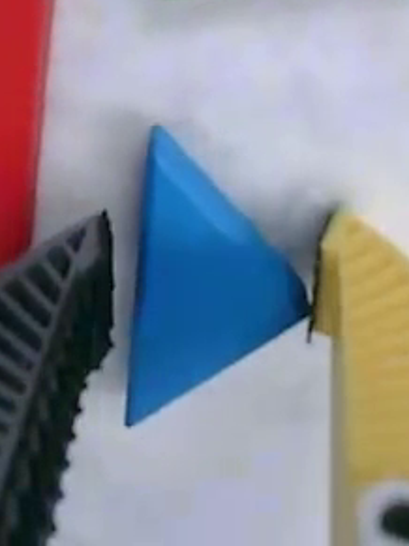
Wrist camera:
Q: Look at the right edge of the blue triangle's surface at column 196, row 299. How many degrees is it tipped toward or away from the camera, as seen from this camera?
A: Toward the camera by 1 deg.
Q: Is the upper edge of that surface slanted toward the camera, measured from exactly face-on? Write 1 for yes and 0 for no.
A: 1
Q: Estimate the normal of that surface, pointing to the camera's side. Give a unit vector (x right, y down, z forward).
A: [0.00, 0.49, -0.87]
